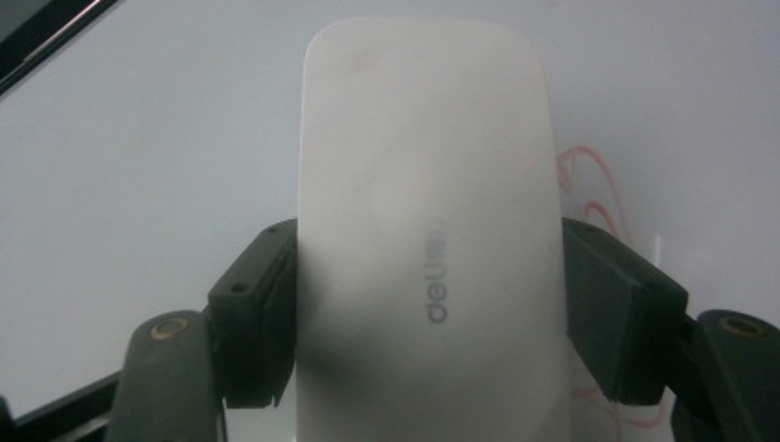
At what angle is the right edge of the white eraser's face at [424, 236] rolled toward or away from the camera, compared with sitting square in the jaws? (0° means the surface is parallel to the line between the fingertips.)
Away by 2°.

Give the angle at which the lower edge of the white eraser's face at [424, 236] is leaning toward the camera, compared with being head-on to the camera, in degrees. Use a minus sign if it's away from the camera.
5

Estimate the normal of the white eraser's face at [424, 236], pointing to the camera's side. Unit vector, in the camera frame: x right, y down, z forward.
[0.03, -0.13, -0.99]

